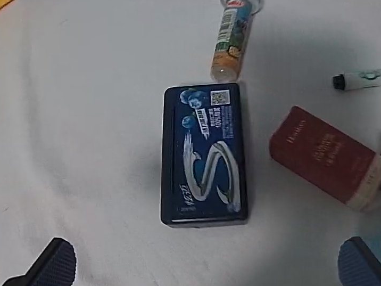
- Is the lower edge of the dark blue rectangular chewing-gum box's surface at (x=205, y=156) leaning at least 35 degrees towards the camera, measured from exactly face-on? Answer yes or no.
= no
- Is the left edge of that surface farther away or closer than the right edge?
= farther away
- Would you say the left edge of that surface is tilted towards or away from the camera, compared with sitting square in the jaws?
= away
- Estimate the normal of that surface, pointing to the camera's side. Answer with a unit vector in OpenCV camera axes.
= x=-0.17, y=-0.40, z=-0.90
